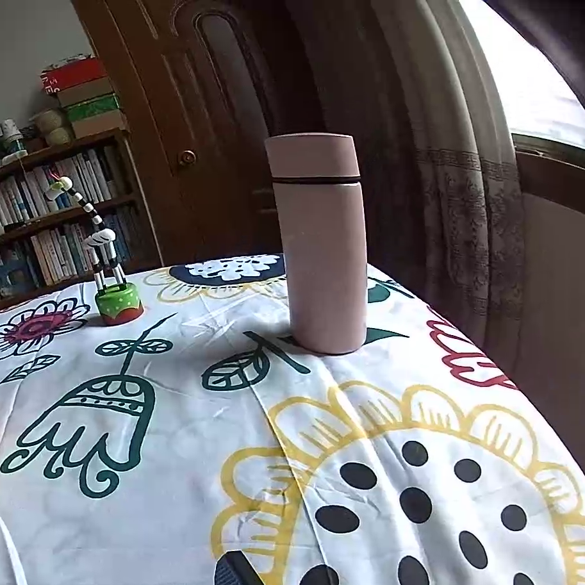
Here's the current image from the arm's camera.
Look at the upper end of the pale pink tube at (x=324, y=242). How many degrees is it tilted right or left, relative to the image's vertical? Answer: 5 deg left.
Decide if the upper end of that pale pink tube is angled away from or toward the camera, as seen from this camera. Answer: Toward the camera.
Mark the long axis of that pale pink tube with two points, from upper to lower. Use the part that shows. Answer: (x=307, y=133) and (x=327, y=353)
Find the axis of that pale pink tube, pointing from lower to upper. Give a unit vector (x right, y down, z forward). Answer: x=-0.03, y=-0.94, z=-0.35
